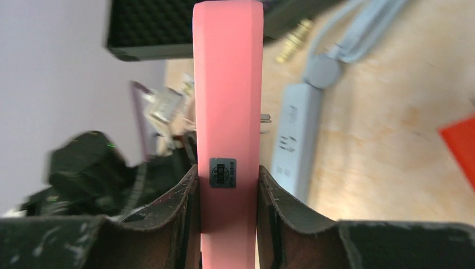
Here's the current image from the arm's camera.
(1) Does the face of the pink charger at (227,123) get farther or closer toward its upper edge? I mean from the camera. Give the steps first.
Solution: Normal (right, down, forward): [-0.01, 0.25, -0.97]
Result: Closer.
